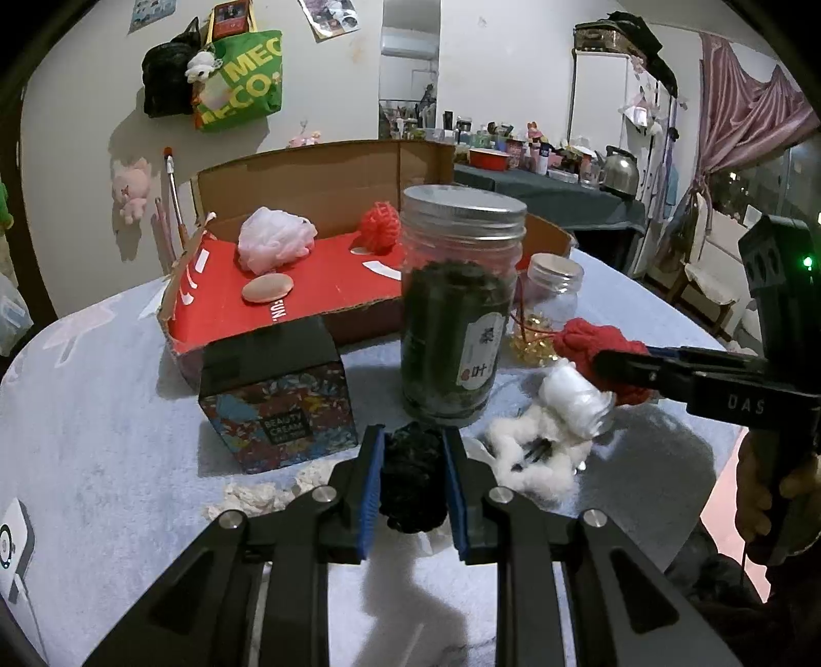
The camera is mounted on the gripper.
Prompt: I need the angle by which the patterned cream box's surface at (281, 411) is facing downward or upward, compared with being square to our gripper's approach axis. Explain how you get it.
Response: Normal (right, down, forward): x=0.39, y=0.54, z=-0.74
Fingers: x=-0.01, y=-0.20, z=0.98
Result: Downward by 25 degrees

